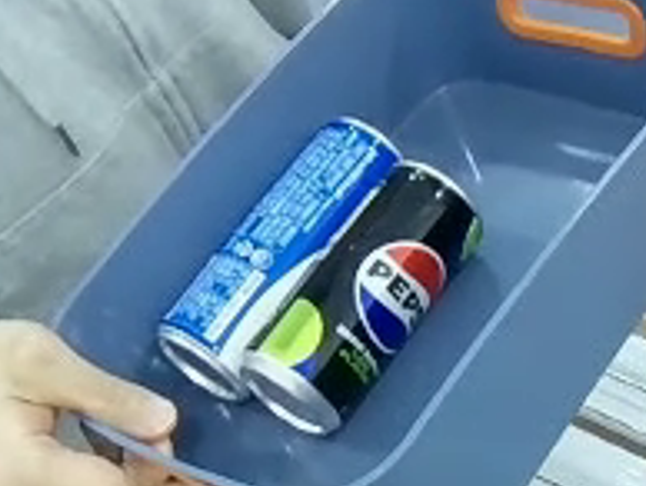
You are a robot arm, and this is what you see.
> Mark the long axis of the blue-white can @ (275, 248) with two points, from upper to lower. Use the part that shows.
(374, 128) and (181, 371)
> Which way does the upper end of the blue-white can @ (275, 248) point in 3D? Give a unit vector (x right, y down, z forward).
[0.57, -0.73, 0.36]
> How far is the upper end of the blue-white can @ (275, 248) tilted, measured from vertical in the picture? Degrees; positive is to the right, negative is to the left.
39
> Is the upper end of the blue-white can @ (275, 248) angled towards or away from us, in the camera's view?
Away
